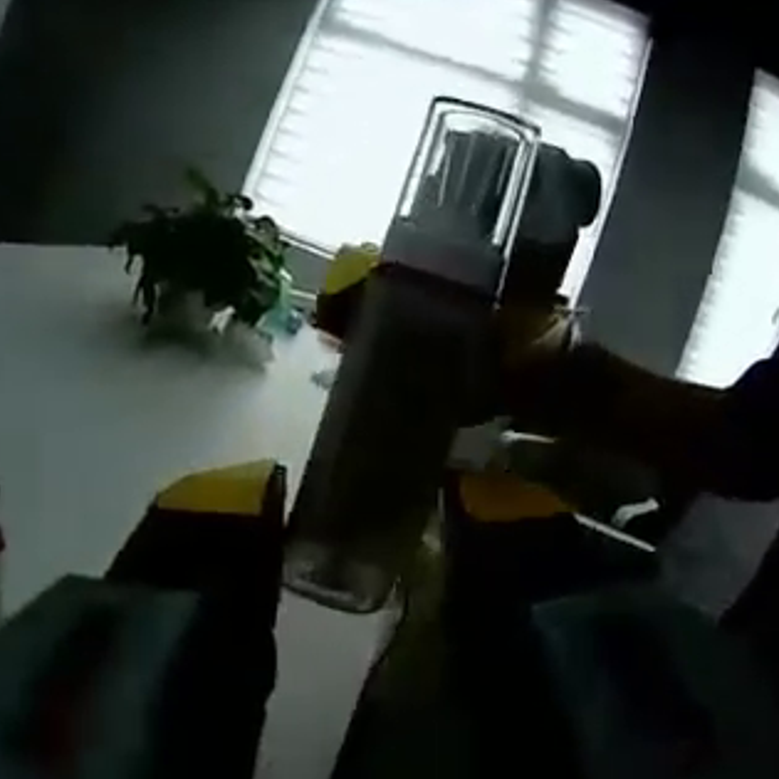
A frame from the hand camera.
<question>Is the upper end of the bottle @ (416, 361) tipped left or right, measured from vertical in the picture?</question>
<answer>right</answer>
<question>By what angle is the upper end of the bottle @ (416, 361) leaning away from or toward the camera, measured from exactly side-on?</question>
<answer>toward by 7 deg</answer>
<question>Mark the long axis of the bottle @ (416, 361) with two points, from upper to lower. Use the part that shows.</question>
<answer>(487, 108) and (330, 606)</answer>
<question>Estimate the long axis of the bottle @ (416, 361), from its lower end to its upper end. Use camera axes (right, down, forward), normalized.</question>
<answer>x=0.29, y=-0.94, z=-0.15</answer>
